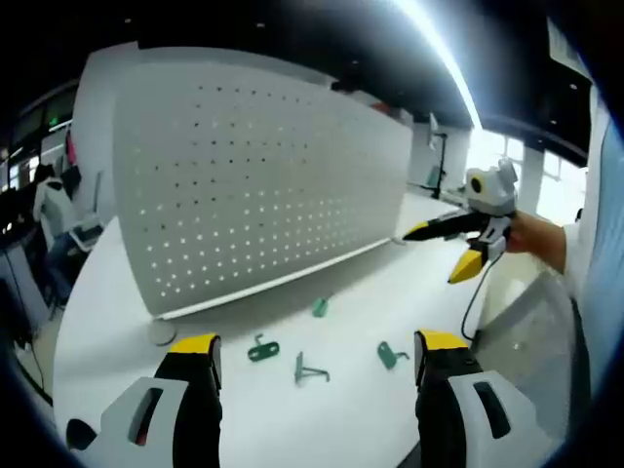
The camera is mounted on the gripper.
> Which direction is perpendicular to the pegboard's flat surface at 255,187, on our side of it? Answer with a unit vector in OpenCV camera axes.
(0.64, 0.34, -0.69)
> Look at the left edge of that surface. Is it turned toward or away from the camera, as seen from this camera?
toward
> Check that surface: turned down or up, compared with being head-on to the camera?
down
